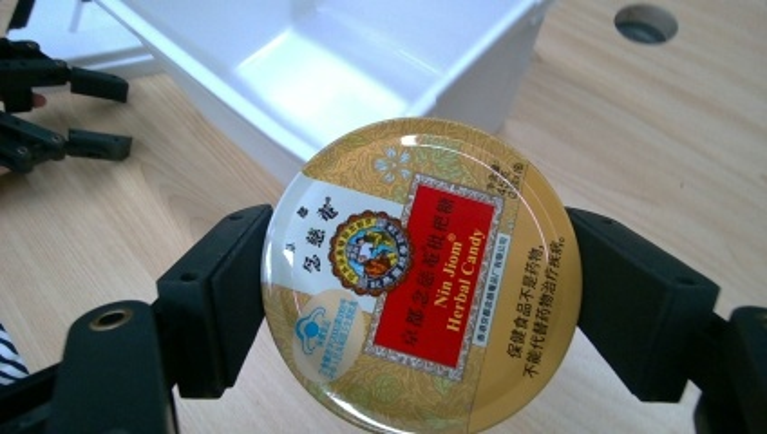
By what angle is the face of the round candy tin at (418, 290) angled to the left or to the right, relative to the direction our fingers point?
0°

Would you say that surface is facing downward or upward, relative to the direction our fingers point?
up

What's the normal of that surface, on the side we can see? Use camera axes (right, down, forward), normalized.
x=0.01, y=-0.16, z=-0.99

